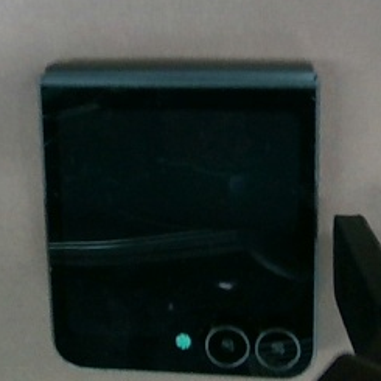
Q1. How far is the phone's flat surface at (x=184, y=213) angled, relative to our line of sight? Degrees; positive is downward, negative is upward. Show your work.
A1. Normal (right, down, forward): x=-0.09, y=0.40, z=-0.91
Result: 26

